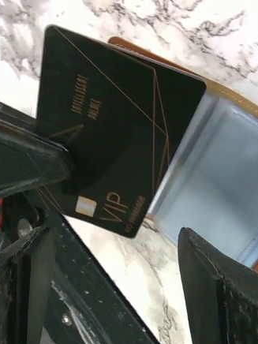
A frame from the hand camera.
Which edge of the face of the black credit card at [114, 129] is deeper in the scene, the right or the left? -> The left edge
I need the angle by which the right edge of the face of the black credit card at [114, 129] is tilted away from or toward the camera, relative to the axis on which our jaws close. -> 12° toward the camera
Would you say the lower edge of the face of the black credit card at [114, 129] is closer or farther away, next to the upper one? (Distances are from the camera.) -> Farther away
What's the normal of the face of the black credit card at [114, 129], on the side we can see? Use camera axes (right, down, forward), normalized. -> (-0.20, 0.62, -0.76)
